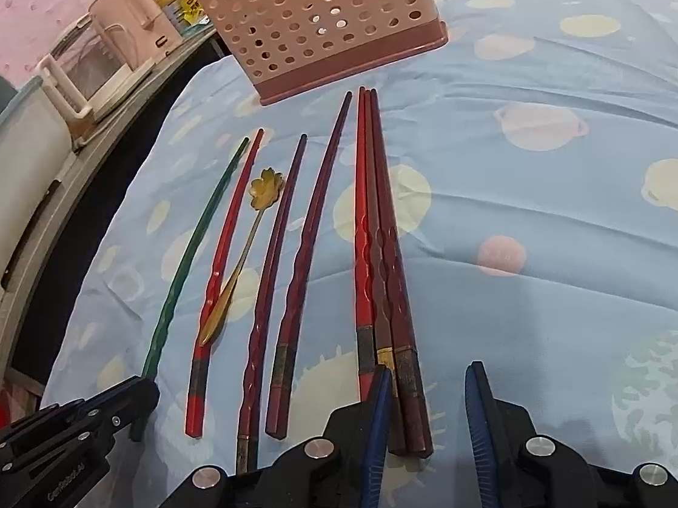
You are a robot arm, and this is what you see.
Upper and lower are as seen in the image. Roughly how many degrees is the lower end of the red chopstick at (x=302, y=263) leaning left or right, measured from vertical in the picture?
left by 12°

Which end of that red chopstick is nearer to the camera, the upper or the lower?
lower

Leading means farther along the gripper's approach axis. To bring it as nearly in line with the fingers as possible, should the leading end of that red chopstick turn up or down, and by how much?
turn it down by 44°

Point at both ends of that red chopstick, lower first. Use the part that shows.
(x=274, y=438) and (x=350, y=91)

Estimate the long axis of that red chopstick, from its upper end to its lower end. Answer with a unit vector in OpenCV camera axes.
(-0.13, 0.81, -0.57)

